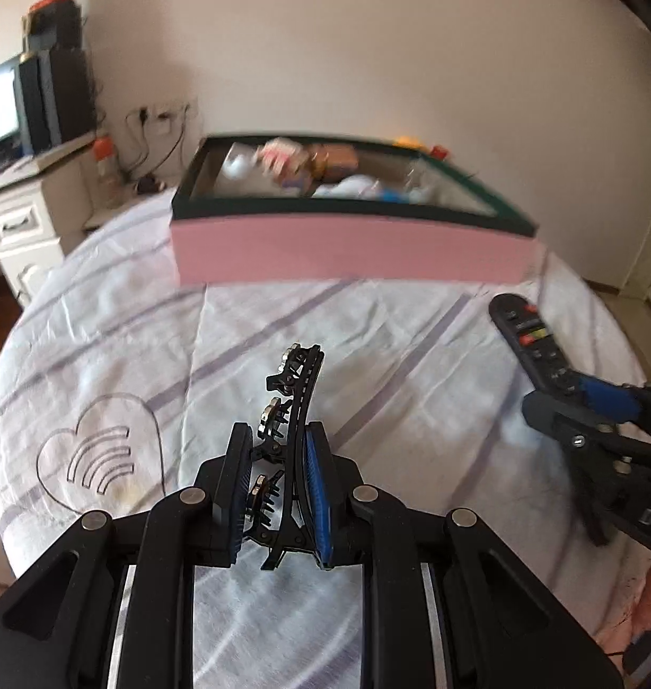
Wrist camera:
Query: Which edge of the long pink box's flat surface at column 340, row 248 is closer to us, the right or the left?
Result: left
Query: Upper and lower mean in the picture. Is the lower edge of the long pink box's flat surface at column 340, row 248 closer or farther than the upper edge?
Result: farther
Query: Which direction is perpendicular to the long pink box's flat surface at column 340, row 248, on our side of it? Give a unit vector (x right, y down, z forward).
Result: x=0.20, y=0.69, z=-0.70
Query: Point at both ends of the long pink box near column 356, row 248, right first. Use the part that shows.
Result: column 537, row 265 and column 172, row 253
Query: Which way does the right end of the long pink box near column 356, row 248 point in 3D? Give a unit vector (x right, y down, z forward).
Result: x=0.97, y=-0.05, z=0.24
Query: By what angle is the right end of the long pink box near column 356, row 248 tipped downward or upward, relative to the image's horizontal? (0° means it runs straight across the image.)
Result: down by 2 degrees
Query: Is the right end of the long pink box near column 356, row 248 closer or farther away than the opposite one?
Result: farther away
